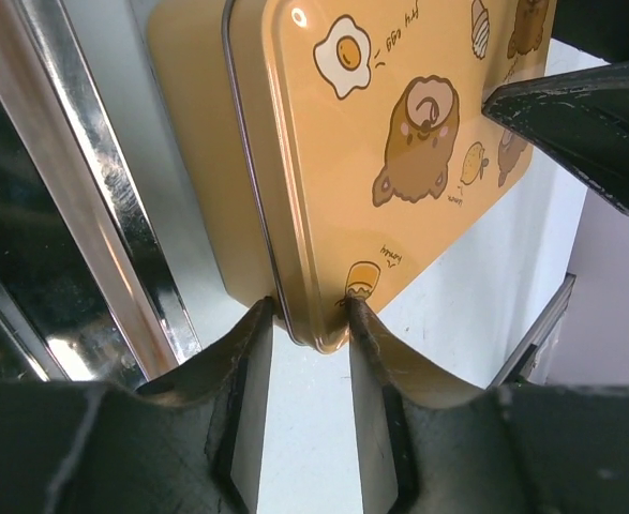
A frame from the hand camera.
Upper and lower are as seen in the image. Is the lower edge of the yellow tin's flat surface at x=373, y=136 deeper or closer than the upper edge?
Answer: deeper
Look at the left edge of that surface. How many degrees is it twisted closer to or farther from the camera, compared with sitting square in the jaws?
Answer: 46 deg closer to the camera
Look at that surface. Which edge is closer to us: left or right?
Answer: the left edge
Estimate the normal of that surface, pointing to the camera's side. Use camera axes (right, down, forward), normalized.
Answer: [0.72, 0.31, -0.62]
